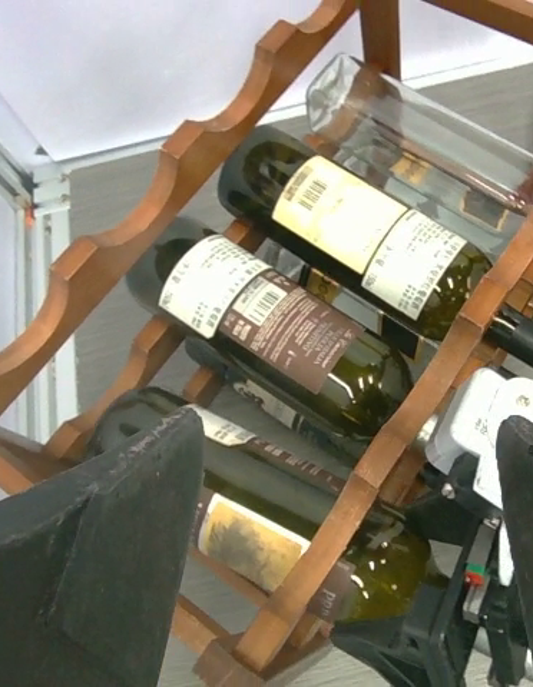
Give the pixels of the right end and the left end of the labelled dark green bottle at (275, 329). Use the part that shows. (392, 414) and (151, 240)
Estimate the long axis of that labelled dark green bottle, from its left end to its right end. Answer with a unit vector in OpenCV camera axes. x=0.78, y=0.57, z=-0.26
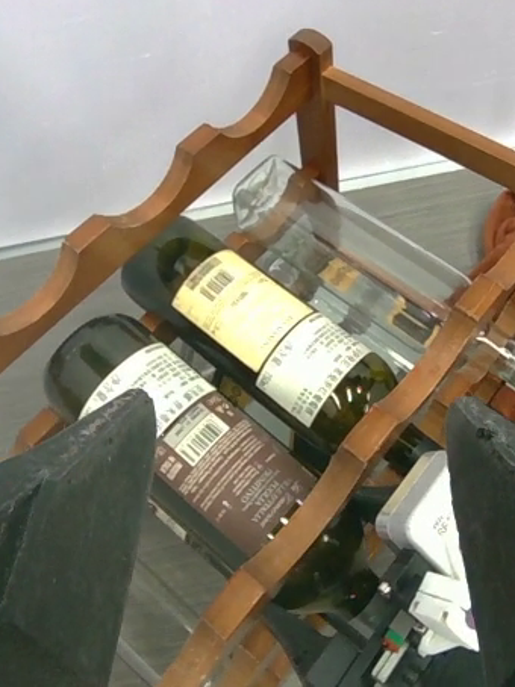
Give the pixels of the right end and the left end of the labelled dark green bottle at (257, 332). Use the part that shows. (368, 420) and (143, 242)
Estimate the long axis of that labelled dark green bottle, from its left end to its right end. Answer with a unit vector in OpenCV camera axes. x=0.73, y=0.59, z=-0.35
